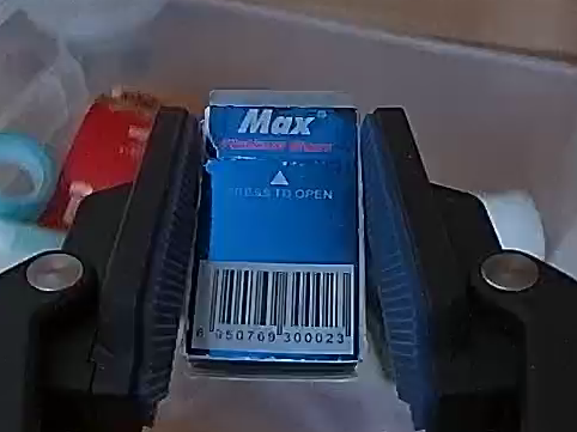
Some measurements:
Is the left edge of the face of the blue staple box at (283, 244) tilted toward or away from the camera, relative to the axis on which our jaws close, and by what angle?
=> 2° toward the camera
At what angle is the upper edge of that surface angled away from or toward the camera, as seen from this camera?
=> 19° away from the camera
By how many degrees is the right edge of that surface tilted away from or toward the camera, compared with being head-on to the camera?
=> 3° away from the camera
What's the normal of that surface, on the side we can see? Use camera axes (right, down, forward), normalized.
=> x=0.05, y=-0.37, z=-0.93
